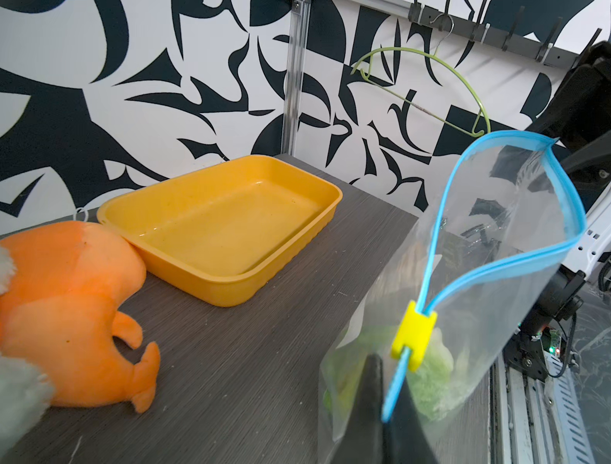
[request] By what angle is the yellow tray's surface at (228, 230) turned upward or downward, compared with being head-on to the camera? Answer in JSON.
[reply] {"direction": "up", "degrees": 52}
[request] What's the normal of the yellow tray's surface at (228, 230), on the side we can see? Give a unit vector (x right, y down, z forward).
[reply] x=0.14, y=-0.78, z=-0.60
